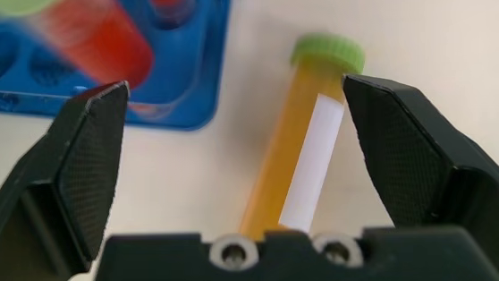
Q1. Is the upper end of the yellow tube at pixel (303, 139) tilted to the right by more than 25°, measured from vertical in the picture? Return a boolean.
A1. False

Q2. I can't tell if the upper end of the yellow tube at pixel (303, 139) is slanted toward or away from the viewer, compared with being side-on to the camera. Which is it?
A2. Away from the viewer.

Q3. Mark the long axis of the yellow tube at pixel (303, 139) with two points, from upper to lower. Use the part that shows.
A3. (333, 35) and (270, 247)

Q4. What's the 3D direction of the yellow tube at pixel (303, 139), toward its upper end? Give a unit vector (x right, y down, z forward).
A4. (0.32, -0.94, 0.10)

